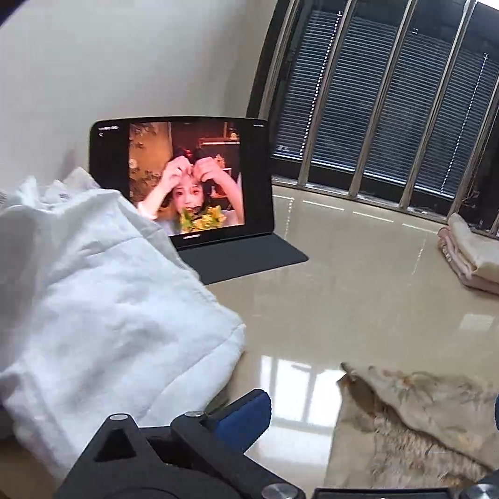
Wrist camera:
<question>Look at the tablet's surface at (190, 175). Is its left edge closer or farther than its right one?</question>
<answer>closer</answer>
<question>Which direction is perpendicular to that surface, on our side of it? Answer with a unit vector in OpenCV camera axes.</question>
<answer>[0.49, 0.03, -0.87]</answer>
